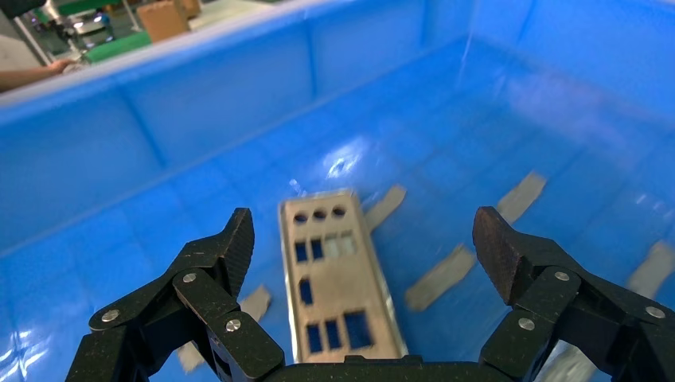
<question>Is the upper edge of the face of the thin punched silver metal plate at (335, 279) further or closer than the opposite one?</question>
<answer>further</answer>
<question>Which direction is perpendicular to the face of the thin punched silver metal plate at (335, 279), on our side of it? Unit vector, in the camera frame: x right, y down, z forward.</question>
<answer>(-0.09, -0.67, -0.74)</answer>
